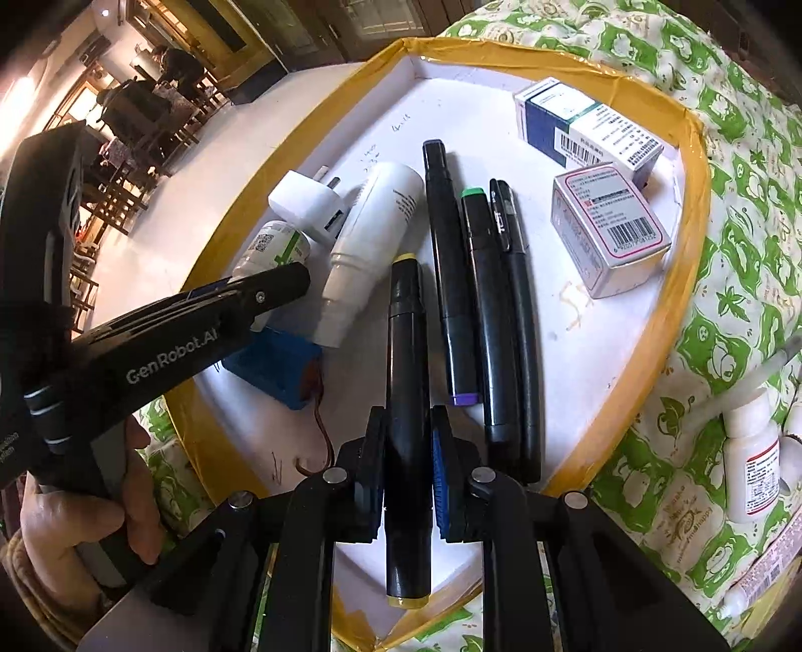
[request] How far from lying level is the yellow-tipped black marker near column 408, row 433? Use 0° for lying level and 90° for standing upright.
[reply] 17 degrees.
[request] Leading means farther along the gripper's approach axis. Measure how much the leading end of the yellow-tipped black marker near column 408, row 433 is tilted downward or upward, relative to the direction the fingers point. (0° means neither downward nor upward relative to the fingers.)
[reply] 44 degrees up.
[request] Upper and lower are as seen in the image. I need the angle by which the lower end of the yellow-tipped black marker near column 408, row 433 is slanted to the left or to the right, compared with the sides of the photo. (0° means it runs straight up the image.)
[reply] 0 degrees.
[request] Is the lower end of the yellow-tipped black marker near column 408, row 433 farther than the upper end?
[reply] No.
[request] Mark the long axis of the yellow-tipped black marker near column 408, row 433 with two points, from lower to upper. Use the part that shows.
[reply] column 408, row 608 and column 407, row 255
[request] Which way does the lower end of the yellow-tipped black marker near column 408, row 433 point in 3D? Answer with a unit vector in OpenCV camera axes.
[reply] (-0.01, 0.84, -0.55)
